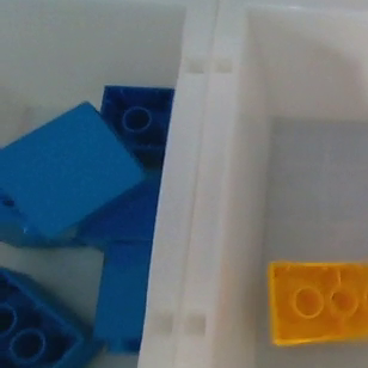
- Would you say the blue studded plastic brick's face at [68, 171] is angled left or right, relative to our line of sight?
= Left
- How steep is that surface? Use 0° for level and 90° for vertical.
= 18°
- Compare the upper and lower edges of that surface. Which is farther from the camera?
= The upper edge
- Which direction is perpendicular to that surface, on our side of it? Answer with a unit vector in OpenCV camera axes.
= x=-0.12, y=-0.14, z=-0.98
